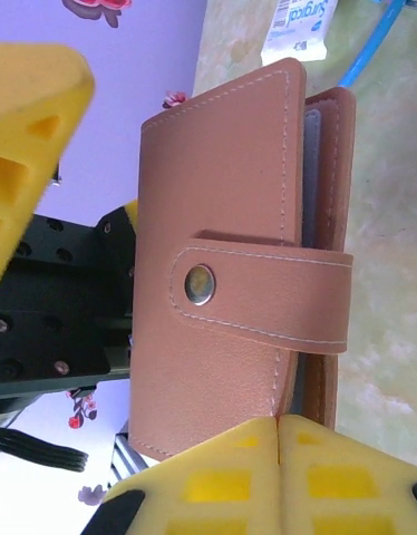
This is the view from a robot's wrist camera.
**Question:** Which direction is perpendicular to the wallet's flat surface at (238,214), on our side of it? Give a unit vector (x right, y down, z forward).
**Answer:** (-0.76, -0.03, -0.65)

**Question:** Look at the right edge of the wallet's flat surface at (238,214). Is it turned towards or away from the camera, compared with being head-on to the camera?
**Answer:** Towards

